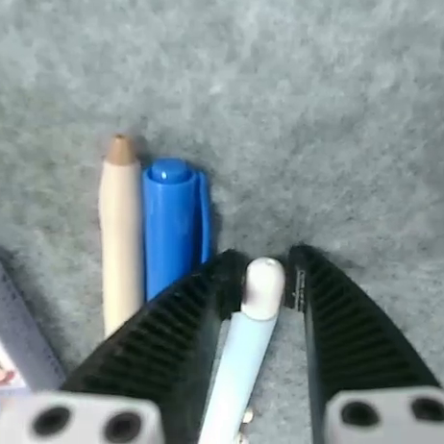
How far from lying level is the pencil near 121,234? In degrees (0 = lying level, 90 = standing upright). 6°
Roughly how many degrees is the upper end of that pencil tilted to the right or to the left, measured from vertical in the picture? to the left by 1°
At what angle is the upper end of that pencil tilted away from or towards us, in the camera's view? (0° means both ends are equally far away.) towards us by 31°
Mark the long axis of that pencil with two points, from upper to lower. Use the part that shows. 120,134 and 122,336
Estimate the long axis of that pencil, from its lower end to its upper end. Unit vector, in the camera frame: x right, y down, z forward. [0.09, -0.88, -0.47]
